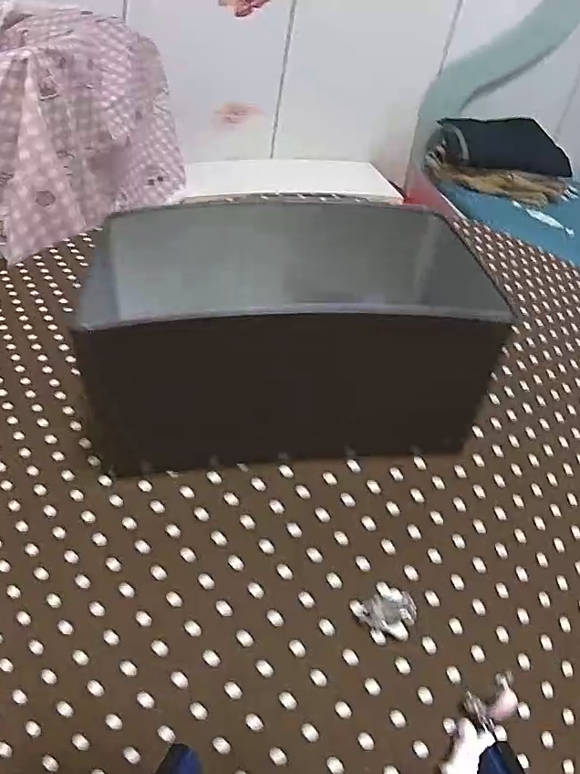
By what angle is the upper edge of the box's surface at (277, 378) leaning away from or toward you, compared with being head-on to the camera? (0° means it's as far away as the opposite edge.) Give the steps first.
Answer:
Normal (right, down, forward): [0.12, 0.66, -0.74]
Result: toward me by 40°
